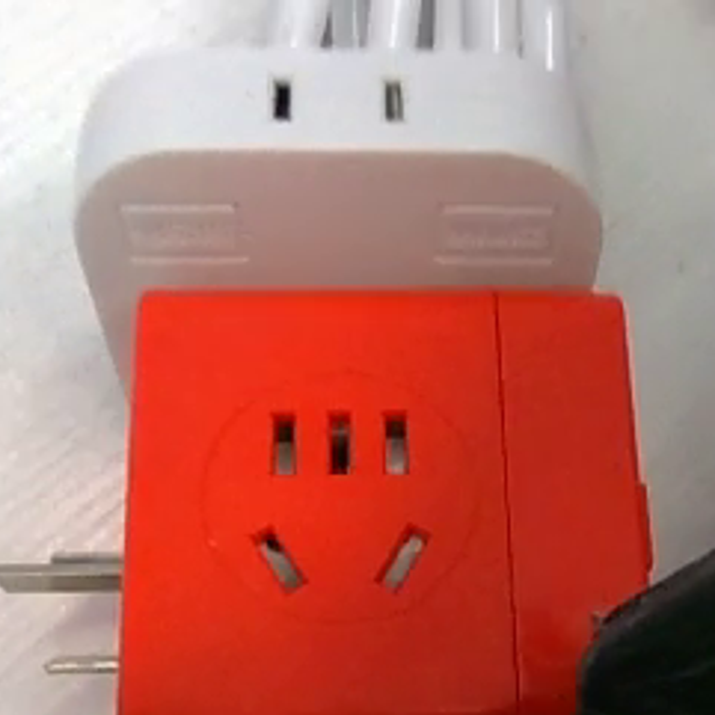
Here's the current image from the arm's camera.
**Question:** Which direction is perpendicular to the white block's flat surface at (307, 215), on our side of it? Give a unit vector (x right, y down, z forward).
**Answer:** (0.02, 0.81, -0.59)

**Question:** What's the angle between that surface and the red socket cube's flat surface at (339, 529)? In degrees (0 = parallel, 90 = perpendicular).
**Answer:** 87°

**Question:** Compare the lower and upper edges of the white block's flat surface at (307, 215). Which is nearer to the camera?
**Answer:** the upper edge

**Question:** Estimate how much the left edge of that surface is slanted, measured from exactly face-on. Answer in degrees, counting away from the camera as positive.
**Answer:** 0

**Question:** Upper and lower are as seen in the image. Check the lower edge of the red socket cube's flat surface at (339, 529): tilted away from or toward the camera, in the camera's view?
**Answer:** toward the camera

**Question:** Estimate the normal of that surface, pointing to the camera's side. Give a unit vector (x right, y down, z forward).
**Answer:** (0.00, -0.55, -0.84)

